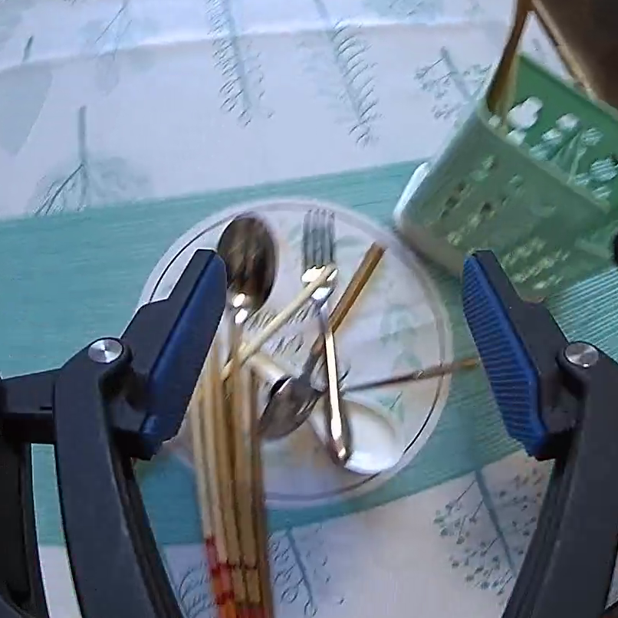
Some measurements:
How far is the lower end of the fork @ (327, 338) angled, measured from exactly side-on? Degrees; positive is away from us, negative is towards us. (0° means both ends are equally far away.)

-14

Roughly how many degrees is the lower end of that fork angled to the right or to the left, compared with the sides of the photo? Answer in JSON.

{"direction": "right", "degrees": 6}

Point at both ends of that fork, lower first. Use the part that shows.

(342, 465) and (314, 208)

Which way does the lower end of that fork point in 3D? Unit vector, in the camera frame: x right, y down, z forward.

[0.08, 0.95, -0.29]

